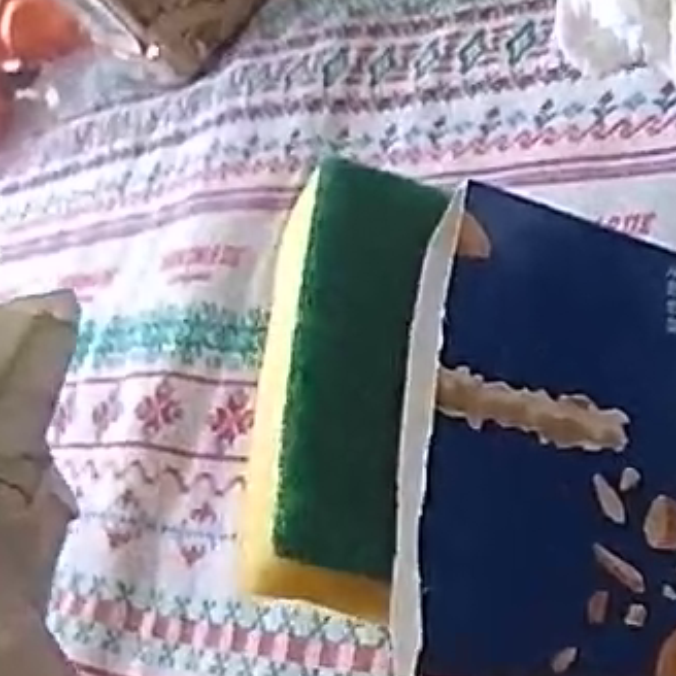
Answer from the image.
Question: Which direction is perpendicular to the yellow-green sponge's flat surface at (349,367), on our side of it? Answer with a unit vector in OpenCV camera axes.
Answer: [0.17, -0.52, -0.84]

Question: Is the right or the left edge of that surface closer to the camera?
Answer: left

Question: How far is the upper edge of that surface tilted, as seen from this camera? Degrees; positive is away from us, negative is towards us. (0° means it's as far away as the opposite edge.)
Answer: 31

